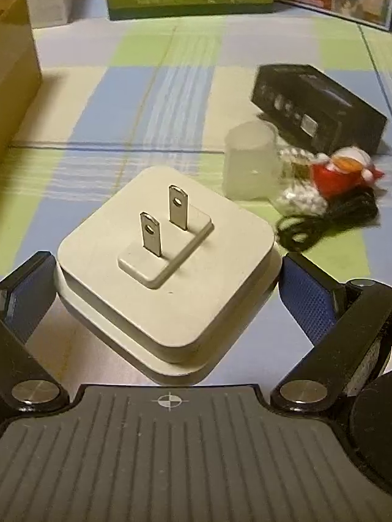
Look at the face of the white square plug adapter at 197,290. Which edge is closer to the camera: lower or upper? the lower edge
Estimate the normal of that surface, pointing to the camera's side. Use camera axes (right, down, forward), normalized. (-0.03, -0.51, -0.86)
